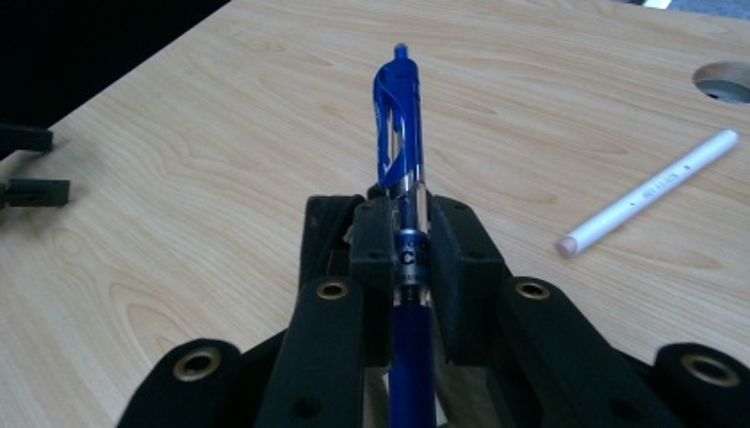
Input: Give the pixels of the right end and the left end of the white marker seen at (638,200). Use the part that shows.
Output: (737,134) and (560,252)
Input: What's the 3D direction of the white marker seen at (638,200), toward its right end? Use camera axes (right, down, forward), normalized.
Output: (0.85, -0.49, 0.17)
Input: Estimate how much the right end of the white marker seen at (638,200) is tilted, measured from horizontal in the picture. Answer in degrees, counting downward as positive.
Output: -34
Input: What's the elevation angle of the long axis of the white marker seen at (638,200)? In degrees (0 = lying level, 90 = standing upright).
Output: 0°.
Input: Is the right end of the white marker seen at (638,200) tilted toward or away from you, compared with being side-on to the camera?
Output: Away from me.
